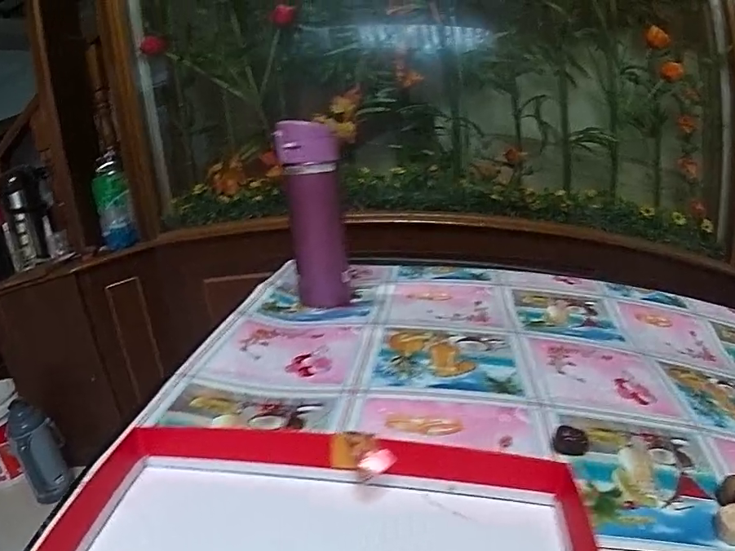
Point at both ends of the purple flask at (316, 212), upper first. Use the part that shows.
(307, 118) and (323, 307)
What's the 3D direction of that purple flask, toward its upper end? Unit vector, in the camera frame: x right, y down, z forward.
x=-0.02, y=-0.96, z=-0.26
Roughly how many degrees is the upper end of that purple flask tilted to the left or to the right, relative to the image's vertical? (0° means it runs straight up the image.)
5 degrees to the left
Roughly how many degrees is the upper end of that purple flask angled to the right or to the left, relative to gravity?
0 degrees
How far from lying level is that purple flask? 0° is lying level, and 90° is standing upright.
89 degrees
